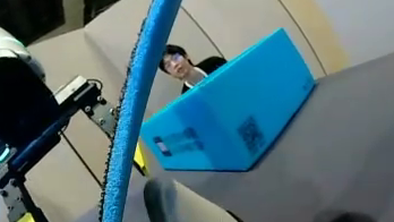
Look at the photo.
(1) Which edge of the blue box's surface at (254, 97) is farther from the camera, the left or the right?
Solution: Right
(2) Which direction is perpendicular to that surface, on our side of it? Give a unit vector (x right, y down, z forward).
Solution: [0.48, -0.22, -0.85]
